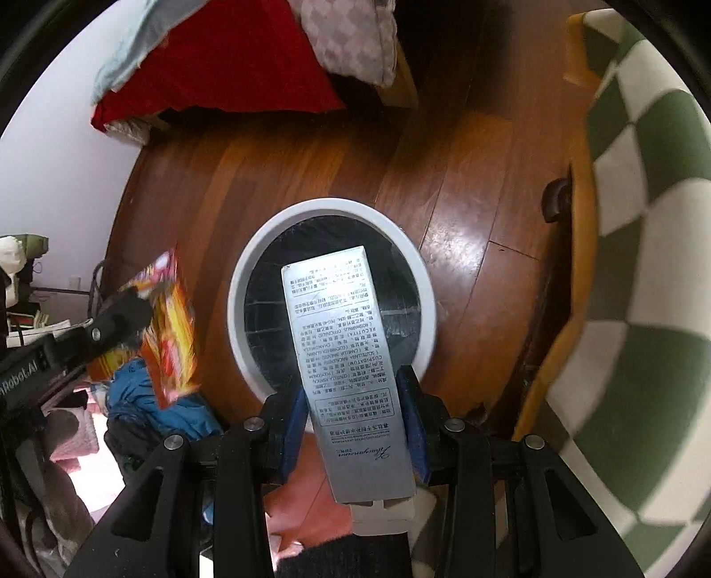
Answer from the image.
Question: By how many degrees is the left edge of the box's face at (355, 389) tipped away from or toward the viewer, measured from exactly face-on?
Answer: 10° away.

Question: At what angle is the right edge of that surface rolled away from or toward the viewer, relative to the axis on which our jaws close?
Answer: 11° toward.

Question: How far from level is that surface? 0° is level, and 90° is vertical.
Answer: 12°.

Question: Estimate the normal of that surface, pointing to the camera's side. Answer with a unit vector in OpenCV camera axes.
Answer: x=-0.17, y=-0.18, z=-0.97

